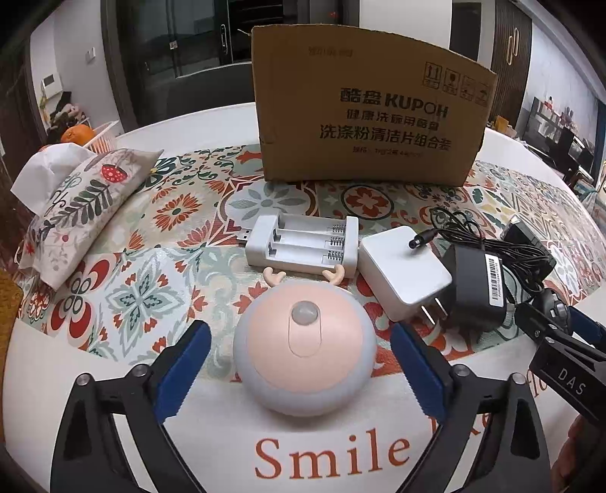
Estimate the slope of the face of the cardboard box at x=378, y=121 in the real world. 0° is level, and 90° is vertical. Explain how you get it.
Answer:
Normal (right, down, forward): x=0.07, y=0.74, z=-0.67
Up: x=-0.01, y=-0.66, z=-0.75
Result: 89°
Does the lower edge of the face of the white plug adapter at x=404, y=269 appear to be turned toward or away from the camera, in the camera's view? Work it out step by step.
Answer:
Normal (right, down, forward): x=-0.03, y=-0.66, z=-0.75
Result: toward
